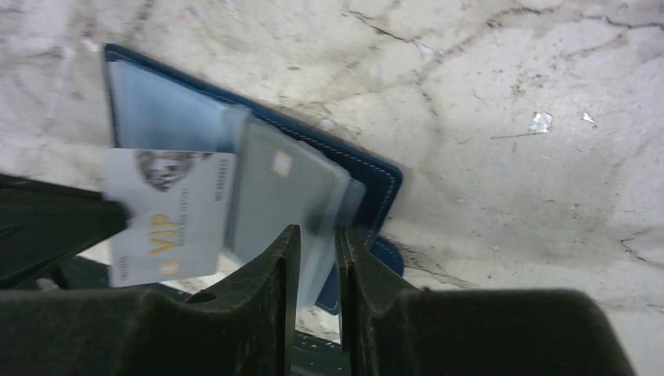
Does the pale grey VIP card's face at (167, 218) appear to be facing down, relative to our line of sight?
Yes

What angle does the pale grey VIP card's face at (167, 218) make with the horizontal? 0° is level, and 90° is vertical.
44 degrees

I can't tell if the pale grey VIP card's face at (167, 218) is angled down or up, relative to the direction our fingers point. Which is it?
Up

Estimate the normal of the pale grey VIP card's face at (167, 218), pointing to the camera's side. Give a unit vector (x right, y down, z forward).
[0.39, 0.59, -0.71]

